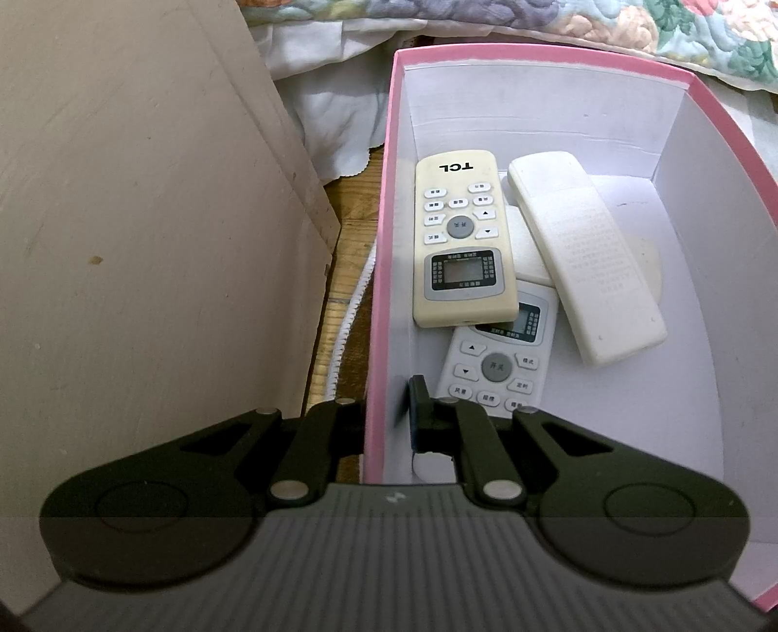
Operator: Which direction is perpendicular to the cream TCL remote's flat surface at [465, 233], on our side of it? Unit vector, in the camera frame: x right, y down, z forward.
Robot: (-0.21, -0.39, -0.90)
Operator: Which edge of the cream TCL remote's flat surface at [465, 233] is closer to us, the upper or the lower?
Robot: The lower edge.
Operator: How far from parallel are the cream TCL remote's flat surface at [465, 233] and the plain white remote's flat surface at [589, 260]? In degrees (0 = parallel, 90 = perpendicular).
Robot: 2 deg.
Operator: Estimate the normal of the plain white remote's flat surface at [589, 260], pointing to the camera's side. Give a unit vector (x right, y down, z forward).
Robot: (-0.18, -0.38, -0.90)
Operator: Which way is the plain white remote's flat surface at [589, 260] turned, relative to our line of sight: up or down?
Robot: Up.
